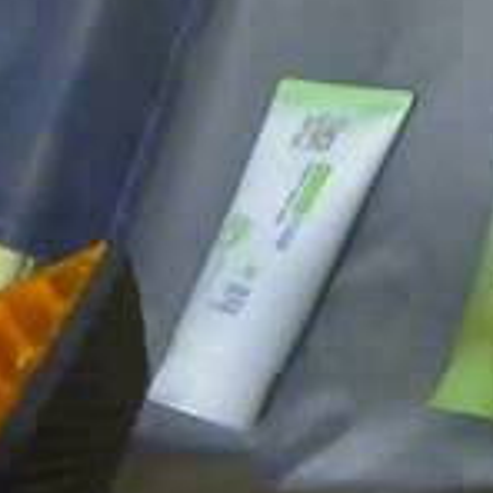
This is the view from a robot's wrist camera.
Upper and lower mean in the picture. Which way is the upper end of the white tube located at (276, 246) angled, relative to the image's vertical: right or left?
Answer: right
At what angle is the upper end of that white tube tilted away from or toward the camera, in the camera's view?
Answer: away by 7 deg
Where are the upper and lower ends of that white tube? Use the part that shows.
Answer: (353, 73) and (197, 418)
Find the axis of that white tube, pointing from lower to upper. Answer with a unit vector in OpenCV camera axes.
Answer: (0.37, -0.92, 0.11)
